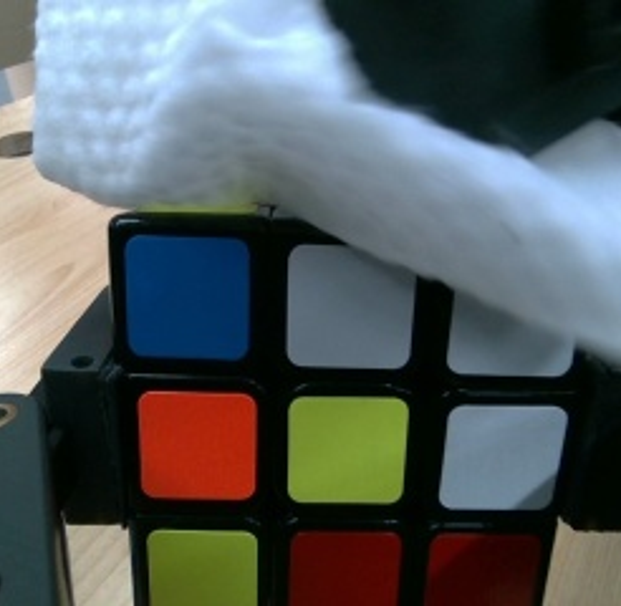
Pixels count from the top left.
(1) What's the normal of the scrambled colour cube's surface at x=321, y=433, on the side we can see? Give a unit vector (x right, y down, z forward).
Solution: [0.04, 0.15, -0.99]
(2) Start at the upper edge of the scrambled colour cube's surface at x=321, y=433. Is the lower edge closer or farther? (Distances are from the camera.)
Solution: farther
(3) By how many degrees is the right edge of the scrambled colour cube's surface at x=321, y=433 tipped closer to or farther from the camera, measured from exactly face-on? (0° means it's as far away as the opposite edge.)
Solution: farther by 3°
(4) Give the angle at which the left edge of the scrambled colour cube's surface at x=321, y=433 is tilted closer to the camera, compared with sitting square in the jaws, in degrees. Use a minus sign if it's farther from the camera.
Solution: -2
